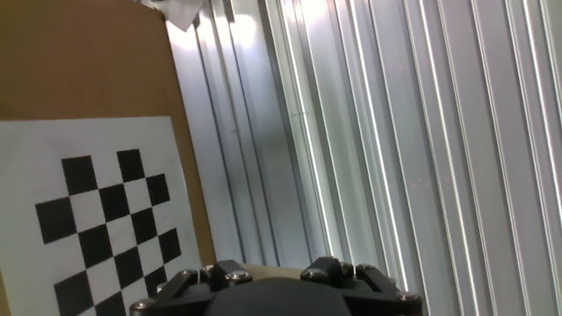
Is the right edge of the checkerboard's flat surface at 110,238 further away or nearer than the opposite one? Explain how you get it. Normal (right, down, forward): (0.92, -0.17, -0.36)
Result: further away
